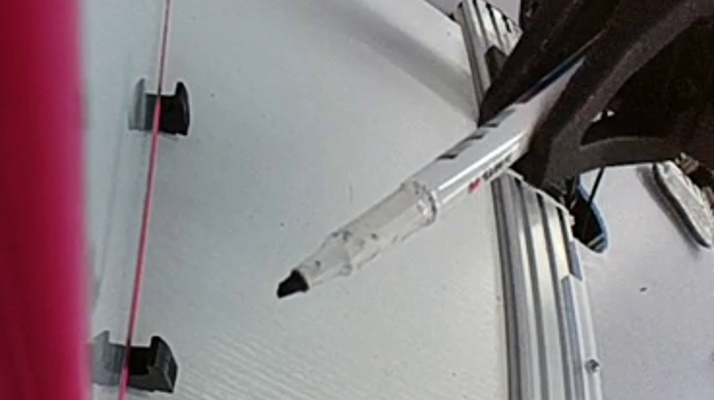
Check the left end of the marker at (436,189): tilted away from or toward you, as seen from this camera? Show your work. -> Ends: left (278,298); right (585,67)
Axis, right to left (right, down, forward): (-0.73, 0.47, -0.51)
Result: Toward
